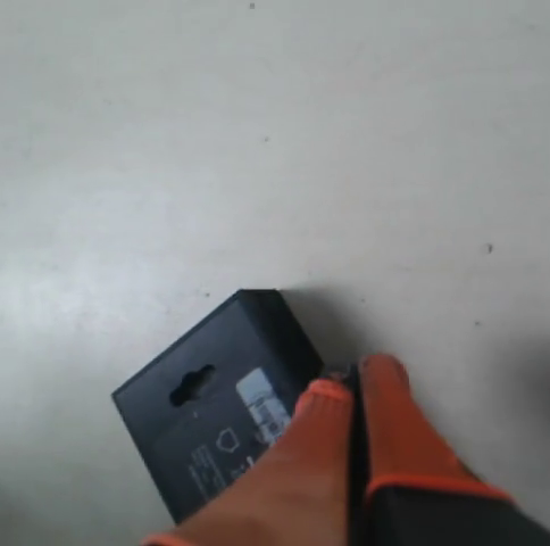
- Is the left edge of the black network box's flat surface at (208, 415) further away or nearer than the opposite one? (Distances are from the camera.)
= Further away.
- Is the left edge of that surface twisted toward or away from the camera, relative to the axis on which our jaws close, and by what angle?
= 20° away.
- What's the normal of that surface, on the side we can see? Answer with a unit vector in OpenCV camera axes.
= (-0.46, -0.03, -0.89)
